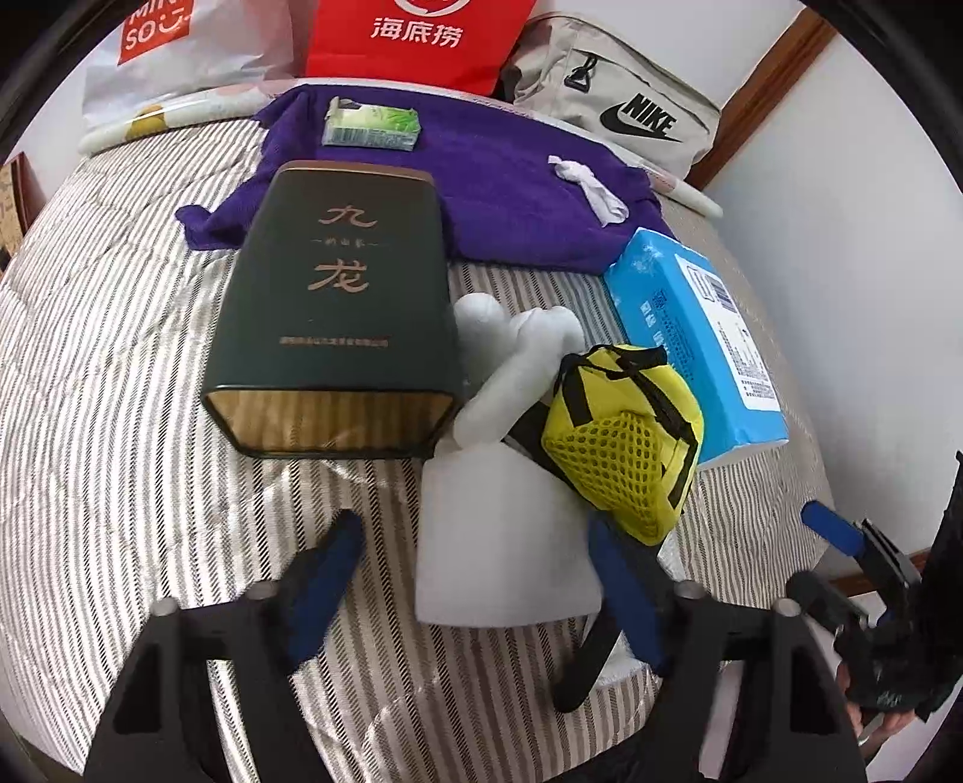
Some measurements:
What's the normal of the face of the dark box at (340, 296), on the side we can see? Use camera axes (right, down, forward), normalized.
(0.34, -0.44, -0.83)
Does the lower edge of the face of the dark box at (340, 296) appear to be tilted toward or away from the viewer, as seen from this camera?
Toward
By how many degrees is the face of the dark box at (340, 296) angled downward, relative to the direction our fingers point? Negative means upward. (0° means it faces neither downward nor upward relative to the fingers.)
-39
